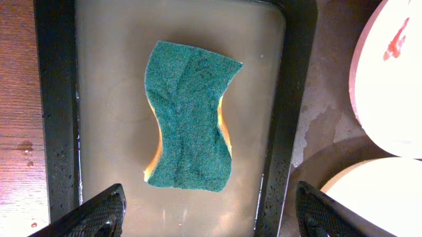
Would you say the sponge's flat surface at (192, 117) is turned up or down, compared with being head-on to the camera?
down

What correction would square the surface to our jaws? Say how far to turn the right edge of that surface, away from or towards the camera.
turn it towards the camera by 6°

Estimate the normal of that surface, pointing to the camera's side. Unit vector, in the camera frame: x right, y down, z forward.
x=0.10, y=0.18, z=-0.98

